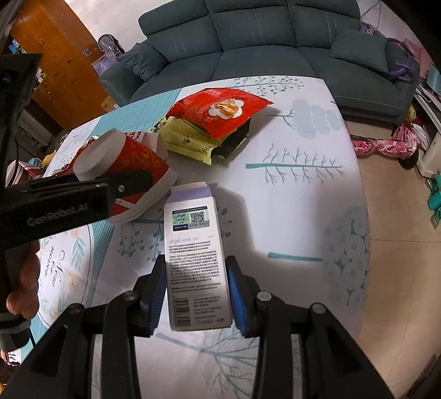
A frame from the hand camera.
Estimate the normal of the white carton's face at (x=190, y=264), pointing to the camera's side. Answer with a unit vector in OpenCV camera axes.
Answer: [-0.03, -0.50, -0.86]
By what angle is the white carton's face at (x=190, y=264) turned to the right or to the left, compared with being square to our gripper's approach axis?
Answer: 12 degrees to the left
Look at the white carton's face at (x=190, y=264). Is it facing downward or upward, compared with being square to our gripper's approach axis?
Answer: upward
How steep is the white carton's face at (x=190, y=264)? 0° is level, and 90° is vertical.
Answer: 12 degrees
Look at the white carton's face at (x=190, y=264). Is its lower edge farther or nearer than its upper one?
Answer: nearer
